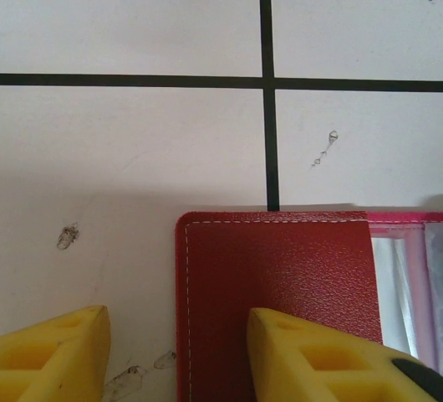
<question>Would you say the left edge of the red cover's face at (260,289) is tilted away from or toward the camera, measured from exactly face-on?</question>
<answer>Toward the camera</answer>
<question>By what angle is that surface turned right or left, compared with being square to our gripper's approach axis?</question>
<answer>Right by 2°</answer>
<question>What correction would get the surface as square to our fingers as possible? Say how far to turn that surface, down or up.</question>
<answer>Turn it down by 34°</answer>
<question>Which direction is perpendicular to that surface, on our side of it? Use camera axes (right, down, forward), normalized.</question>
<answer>(0.16, -0.14, -0.98)</answer>
